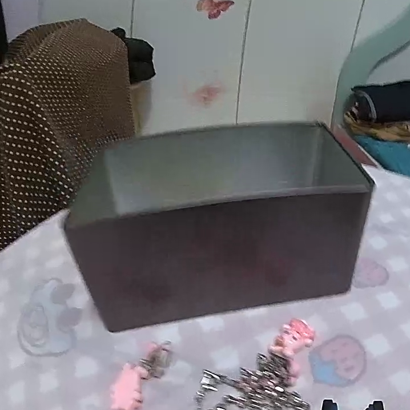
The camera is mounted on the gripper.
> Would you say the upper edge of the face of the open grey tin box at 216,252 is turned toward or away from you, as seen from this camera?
Toward.
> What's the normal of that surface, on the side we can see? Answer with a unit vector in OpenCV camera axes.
x=0.04, y=0.52, z=-0.86
